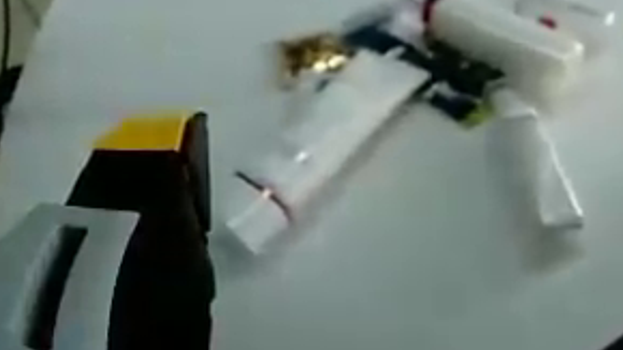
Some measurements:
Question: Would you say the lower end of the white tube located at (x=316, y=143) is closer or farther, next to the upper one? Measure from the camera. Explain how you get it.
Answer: Ends: lower (x=230, y=232); upper (x=401, y=51)
Axis, upper to lower (right, down, forward): [-0.58, 0.67, -0.47]
Result: Closer

